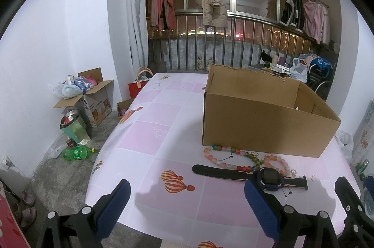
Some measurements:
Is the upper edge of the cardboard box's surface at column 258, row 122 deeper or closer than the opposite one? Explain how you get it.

Normal (right, down, forward): x=-0.20, y=0.62, z=-0.76
Result: Closer.

